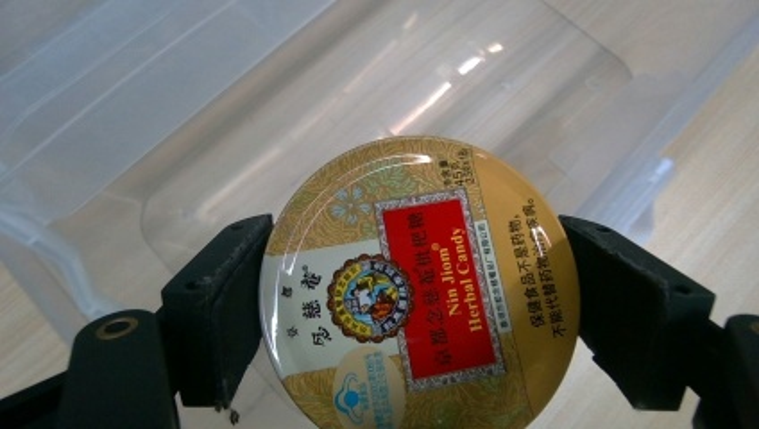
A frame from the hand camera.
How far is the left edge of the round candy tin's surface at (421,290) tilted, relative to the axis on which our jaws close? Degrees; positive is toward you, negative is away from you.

2

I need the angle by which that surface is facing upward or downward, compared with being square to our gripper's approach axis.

25° upward

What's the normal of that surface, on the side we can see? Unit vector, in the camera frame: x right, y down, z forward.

x=0.03, y=-0.11, z=-0.99

